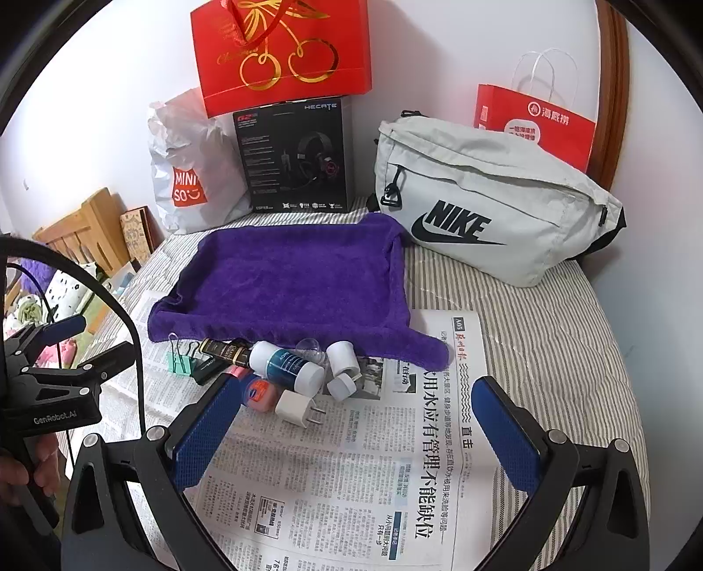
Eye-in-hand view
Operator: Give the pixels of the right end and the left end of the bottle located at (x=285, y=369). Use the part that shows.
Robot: (x=320, y=387) and (x=249, y=350)
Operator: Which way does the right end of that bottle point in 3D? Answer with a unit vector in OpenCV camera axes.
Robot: x=0.89, y=0.30, z=-0.34
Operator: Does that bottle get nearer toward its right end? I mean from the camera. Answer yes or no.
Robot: Yes.
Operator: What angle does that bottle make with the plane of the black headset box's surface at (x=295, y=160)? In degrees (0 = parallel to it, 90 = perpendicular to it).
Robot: 18°.
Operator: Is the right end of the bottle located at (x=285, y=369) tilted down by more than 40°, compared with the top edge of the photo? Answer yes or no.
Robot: No.
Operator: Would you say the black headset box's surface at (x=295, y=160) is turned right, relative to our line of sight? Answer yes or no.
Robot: No.
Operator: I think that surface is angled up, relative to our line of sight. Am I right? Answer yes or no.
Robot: No.
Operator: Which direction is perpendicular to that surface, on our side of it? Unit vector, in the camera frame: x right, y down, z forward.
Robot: x=-0.15, y=0.70, z=-0.70
